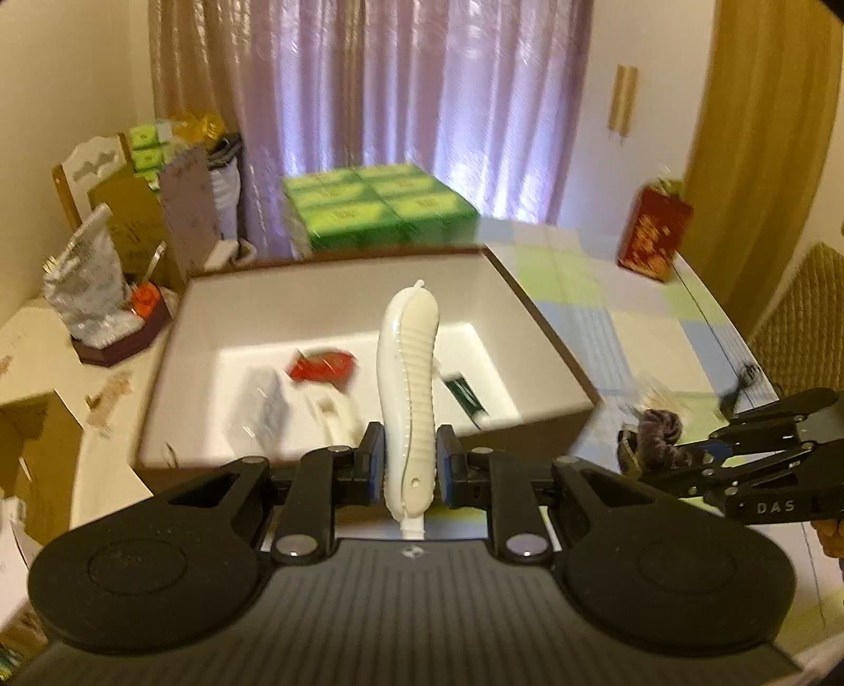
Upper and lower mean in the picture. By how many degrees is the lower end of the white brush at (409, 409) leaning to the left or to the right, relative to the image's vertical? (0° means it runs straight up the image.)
0 deg
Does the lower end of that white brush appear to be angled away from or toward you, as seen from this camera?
Toward
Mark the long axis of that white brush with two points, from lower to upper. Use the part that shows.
(408, 537) and (410, 279)
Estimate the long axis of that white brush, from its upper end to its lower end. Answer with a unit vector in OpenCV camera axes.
x=0.01, y=0.81, z=-0.58
